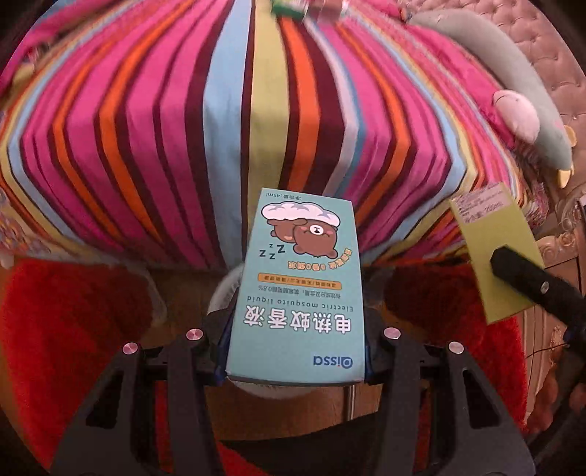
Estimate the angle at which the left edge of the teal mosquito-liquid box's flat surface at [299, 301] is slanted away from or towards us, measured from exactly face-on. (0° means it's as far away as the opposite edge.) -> 8 deg towards
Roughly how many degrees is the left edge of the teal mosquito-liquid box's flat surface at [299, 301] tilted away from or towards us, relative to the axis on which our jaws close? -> 5 deg towards
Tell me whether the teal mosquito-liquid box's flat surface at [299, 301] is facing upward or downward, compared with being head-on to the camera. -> Up
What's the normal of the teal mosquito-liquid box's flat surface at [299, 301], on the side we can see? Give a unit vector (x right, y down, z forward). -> x=0.10, y=-0.56, z=-0.82
